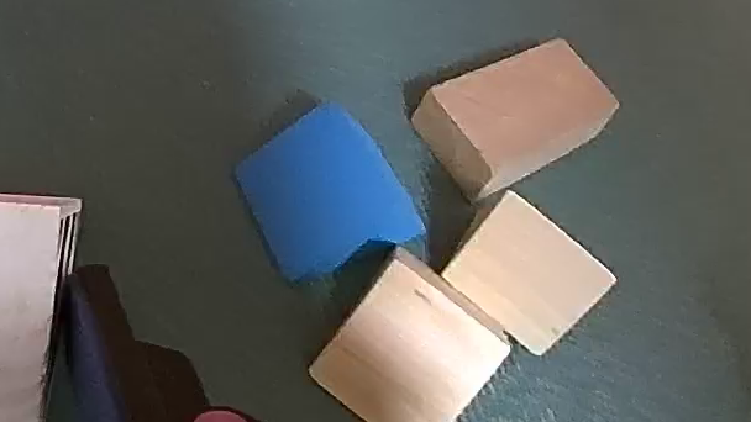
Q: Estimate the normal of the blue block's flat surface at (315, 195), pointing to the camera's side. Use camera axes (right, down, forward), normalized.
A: [-0.19, -0.17, -0.97]
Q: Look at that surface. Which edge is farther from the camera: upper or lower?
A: upper
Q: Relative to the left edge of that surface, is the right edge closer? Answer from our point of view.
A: yes
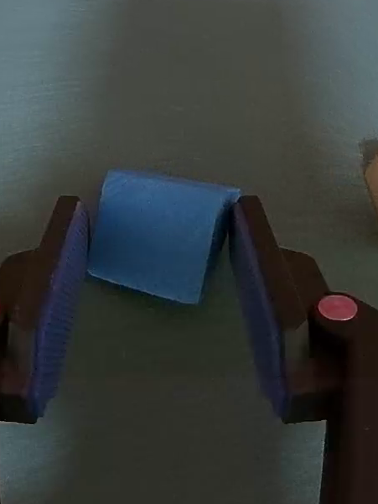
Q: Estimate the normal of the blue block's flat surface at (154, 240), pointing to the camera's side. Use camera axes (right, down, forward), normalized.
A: [-0.24, 0.13, -0.96]
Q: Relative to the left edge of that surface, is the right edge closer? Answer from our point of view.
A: yes
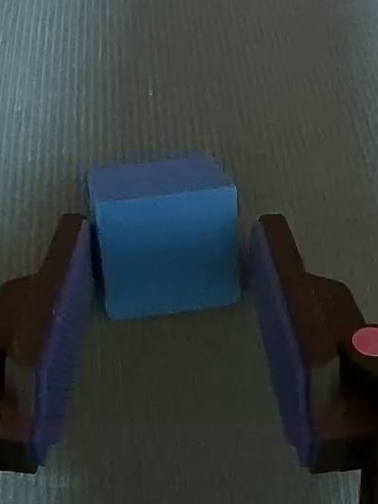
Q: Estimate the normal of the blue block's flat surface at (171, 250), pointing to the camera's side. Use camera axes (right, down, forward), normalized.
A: [0.06, 0.27, -0.96]
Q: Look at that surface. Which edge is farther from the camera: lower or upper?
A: lower
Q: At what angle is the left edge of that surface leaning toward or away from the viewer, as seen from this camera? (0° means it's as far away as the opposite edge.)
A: 2 deg toward
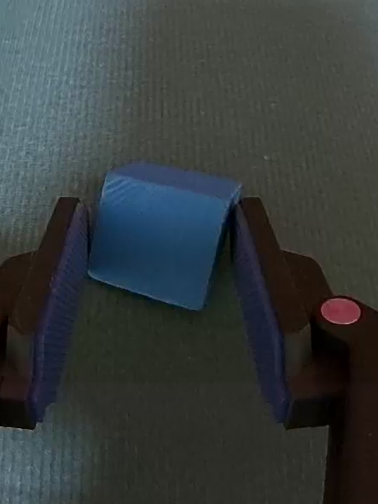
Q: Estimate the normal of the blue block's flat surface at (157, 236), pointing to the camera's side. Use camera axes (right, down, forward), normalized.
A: [-0.17, 0.25, -0.95]
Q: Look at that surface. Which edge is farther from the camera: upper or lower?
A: lower
